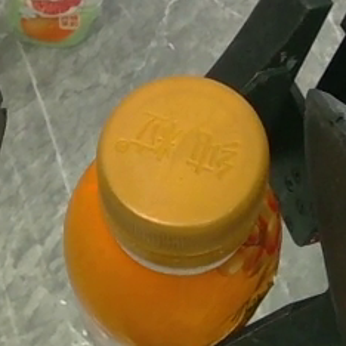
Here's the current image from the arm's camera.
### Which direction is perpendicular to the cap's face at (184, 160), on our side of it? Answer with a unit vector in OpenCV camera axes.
(-0.09, -0.34, -0.94)

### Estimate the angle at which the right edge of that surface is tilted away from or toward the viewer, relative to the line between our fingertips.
toward by 5°

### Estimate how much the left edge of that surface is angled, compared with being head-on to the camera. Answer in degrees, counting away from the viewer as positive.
5

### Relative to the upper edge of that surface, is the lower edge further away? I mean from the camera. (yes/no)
no

